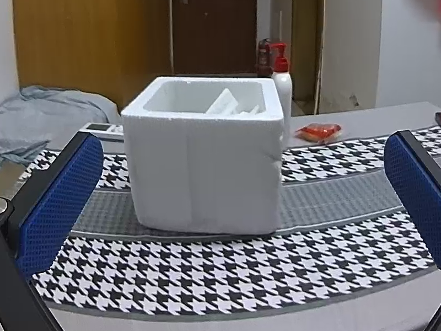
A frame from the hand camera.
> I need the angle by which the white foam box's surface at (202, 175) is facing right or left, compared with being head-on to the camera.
5° left.
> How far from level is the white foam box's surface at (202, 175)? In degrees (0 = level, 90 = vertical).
89°.
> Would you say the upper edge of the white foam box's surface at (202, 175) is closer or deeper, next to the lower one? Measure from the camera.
Closer.
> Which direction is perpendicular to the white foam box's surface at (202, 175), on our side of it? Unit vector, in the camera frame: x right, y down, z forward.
[-0.03, 0.49, -0.87]
